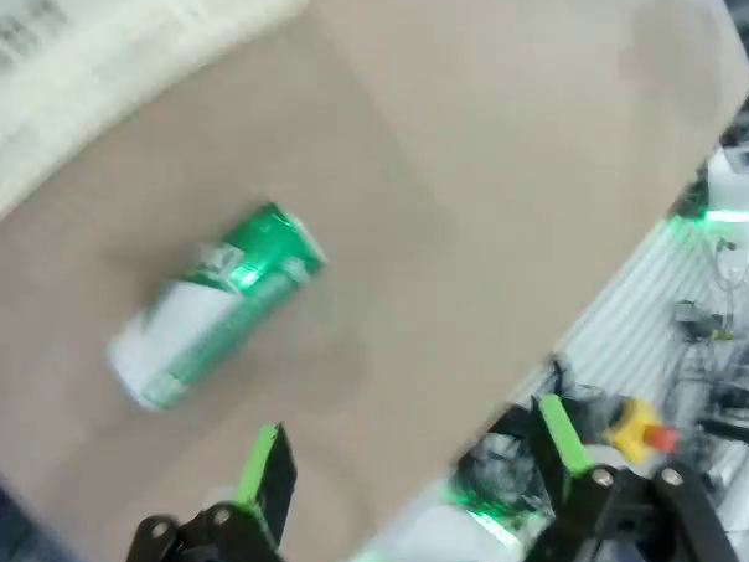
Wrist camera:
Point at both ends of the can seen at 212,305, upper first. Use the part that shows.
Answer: 299,221 and 129,392
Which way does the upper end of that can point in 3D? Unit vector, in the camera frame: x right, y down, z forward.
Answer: x=0.69, y=-0.69, z=0.22
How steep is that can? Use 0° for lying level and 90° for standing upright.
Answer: 1 degree
